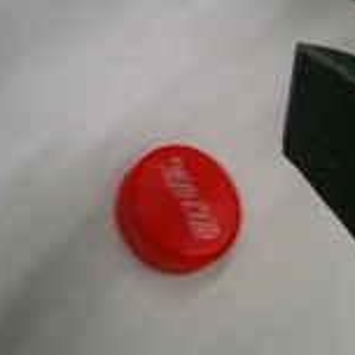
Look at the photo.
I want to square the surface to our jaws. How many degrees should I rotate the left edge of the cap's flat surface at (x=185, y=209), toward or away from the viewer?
turn it away from the viewer by 13 degrees
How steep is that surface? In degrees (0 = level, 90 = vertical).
4 degrees
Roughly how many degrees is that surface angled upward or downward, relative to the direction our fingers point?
up by 42 degrees
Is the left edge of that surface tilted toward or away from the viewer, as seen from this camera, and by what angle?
toward by 22 degrees
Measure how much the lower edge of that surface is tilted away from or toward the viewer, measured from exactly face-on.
toward by 11 degrees
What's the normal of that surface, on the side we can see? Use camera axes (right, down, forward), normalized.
[0.36, -0.23, -0.90]
